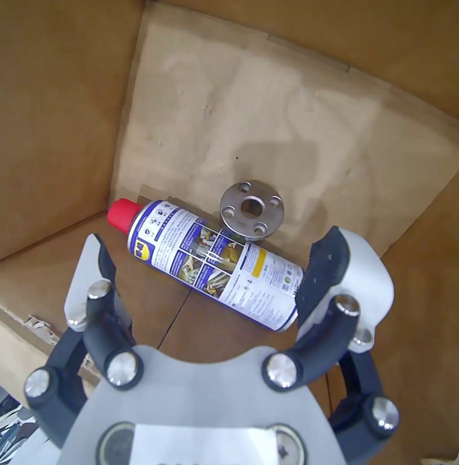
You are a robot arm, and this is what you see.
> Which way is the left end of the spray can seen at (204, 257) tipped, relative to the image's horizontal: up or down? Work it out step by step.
Ends: left (111, 206); right (300, 309)
Result: up
